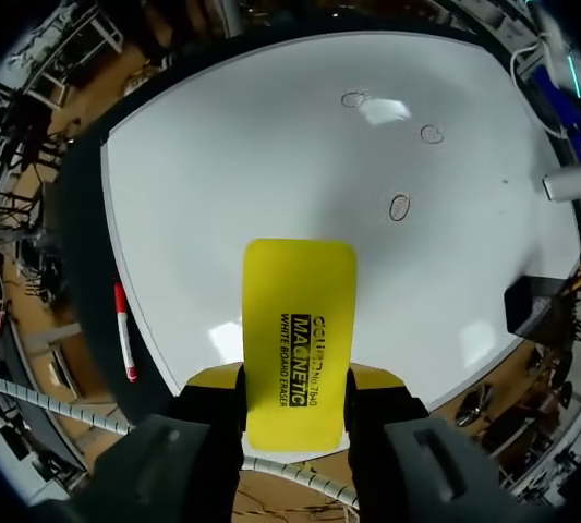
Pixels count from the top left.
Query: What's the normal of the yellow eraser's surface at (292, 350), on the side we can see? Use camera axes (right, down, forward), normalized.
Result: x=0.01, y=-0.11, z=-0.99
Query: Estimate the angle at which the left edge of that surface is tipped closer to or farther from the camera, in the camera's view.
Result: closer by 1°
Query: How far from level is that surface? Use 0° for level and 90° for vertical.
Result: 8°
